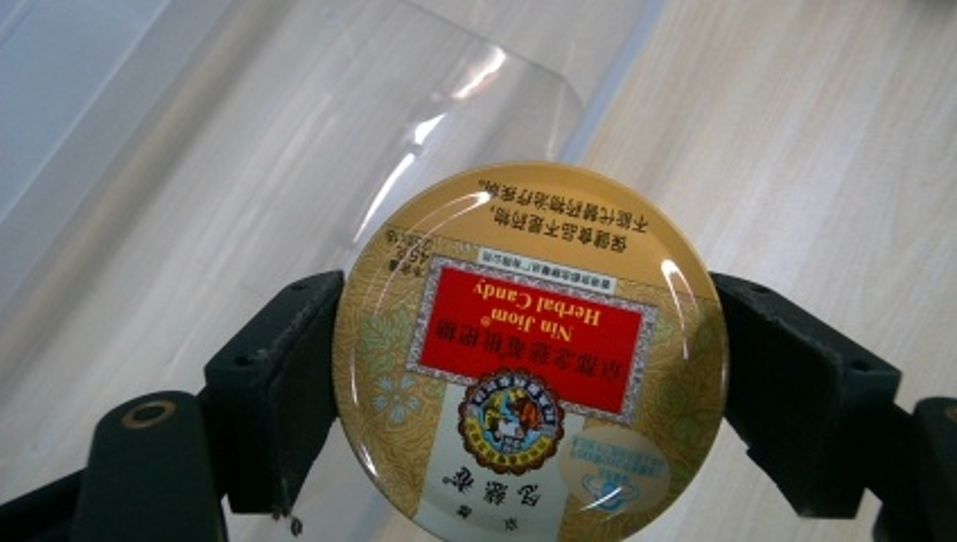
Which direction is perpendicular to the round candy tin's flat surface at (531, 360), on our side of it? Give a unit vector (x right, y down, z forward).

x=-0.02, y=-0.07, z=-1.00

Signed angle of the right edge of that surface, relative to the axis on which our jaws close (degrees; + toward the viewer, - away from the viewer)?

1

